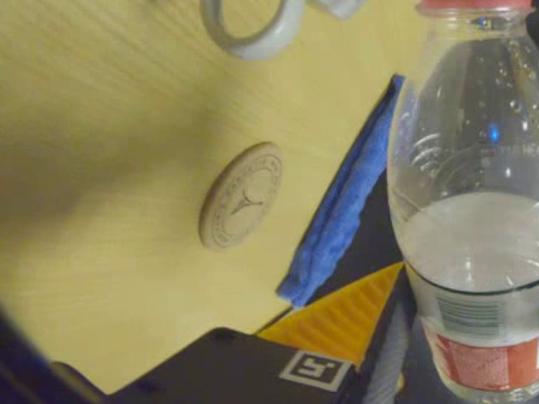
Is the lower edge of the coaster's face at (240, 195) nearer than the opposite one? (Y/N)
N
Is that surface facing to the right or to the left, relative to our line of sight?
Right
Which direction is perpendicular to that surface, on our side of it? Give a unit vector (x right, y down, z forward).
x=0.79, y=0.49, z=-0.37
